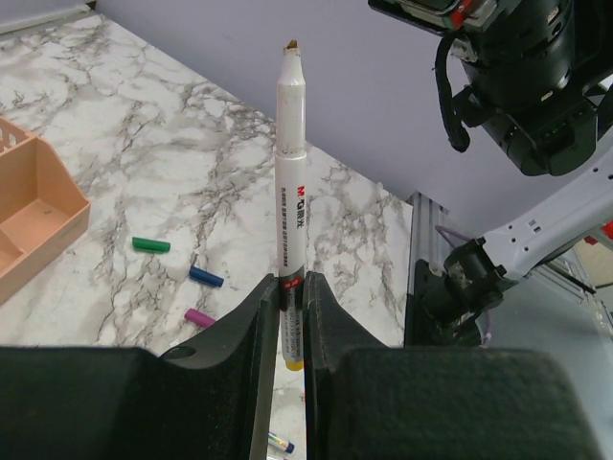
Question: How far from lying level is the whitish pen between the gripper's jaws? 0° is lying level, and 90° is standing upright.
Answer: 58 deg

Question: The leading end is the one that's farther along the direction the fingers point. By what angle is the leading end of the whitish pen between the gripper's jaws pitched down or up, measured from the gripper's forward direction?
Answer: 68 deg up

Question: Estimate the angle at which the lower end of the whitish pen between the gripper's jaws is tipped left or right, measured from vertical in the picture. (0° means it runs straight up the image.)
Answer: 0 deg

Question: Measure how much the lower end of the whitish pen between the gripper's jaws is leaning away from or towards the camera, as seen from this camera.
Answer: 29 deg away

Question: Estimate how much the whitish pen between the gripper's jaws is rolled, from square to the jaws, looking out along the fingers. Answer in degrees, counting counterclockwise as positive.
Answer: -1

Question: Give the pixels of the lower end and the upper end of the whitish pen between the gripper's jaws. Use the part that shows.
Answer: (292,370) and (291,40)

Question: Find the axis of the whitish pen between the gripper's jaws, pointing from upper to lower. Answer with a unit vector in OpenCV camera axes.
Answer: (-0.02, 0.89, 0.46)

